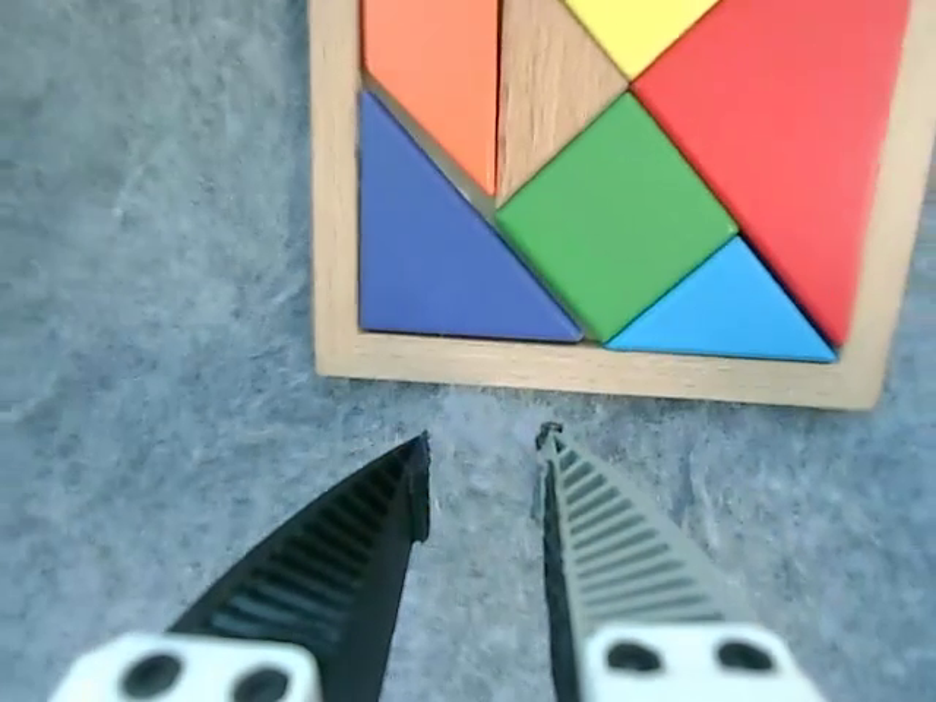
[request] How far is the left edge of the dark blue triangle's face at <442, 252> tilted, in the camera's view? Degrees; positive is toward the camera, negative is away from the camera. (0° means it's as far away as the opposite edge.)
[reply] -7
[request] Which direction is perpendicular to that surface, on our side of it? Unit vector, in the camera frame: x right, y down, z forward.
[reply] (-0.08, 0.26, -0.96)
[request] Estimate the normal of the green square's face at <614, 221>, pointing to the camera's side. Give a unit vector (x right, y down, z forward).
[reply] (-0.07, 0.25, -0.97)
